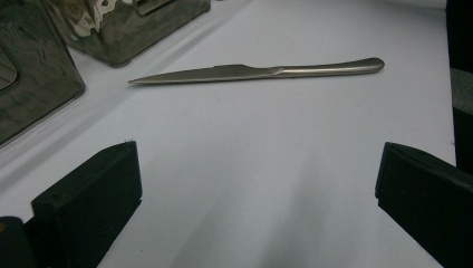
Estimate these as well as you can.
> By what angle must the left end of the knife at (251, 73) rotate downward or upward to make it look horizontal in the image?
Turn it upward by 3°
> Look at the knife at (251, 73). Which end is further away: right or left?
The right end
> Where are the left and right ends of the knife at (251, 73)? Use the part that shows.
(128, 80) and (383, 67)
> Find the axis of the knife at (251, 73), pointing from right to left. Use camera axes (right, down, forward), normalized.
[-0.99, 0.08, -0.14]
